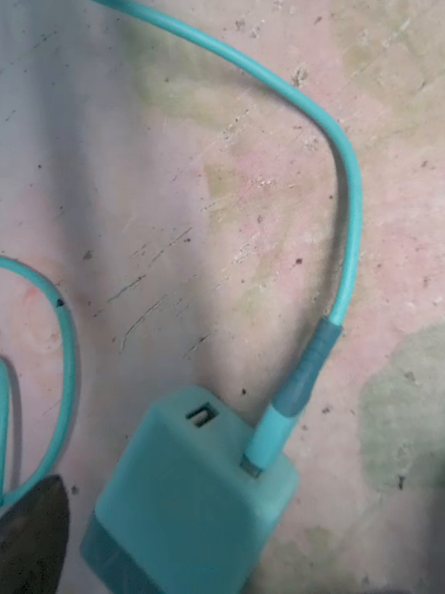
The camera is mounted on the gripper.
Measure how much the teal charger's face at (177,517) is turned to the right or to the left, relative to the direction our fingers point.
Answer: 24 deg to the left
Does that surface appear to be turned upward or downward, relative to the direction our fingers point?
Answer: Upward
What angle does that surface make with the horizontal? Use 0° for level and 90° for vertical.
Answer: 2 deg
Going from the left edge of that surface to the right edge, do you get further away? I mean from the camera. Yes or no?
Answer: No
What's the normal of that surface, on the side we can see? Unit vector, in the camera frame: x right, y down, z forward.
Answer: x=-0.44, y=0.07, z=-0.90
